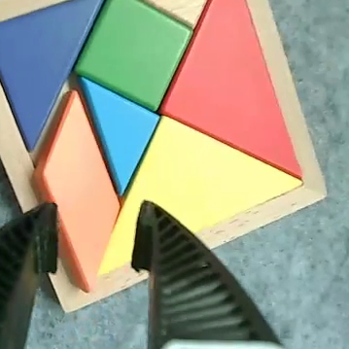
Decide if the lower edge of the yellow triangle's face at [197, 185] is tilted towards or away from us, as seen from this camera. away
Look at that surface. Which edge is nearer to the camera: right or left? left
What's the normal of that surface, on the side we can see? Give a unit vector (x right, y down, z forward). [0.39, 0.14, -0.91]
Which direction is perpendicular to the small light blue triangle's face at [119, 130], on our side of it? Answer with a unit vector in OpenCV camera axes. [0.38, 0.13, -0.92]
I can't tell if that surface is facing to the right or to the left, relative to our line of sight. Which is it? right
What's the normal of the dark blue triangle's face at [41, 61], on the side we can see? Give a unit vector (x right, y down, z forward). [0.39, 0.12, -0.91]
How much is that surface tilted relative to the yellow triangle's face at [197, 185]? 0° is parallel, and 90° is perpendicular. 1°
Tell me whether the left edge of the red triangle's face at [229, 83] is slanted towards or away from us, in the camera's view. towards
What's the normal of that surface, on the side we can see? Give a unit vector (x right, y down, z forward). [0.40, 0.12, -0.91]
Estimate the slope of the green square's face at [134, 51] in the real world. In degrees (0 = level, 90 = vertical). 1°
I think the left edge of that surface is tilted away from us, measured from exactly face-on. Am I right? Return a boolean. false
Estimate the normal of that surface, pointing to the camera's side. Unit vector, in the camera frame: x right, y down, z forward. [0.39, 0.12, -0.91]
